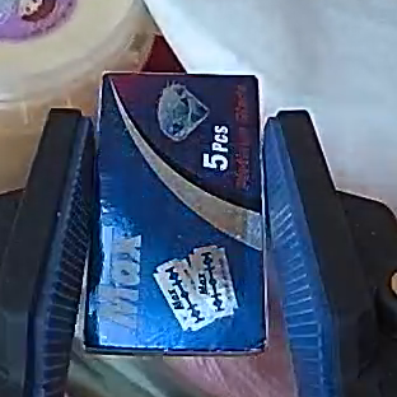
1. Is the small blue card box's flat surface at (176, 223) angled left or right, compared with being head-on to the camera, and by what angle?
2 deg right
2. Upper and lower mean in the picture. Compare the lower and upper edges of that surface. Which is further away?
the upper edge
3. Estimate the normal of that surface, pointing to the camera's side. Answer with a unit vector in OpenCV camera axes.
[0.06, -0.30, -0.95]
